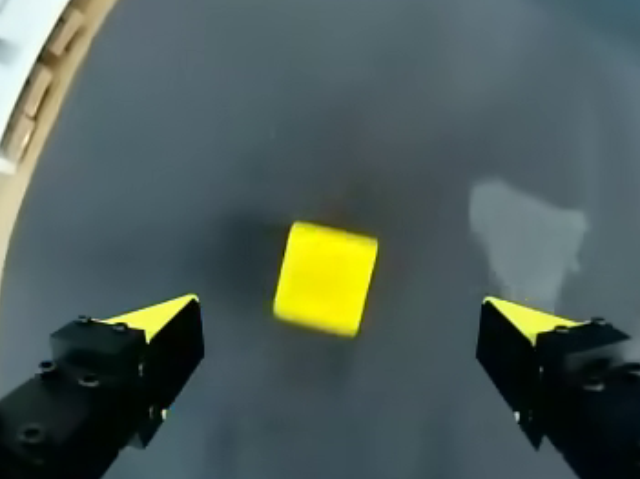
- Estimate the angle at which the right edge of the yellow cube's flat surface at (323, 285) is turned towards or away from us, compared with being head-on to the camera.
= towards by 6 deg
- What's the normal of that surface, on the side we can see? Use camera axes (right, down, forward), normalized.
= (-0.11, 0.03, -0.99)
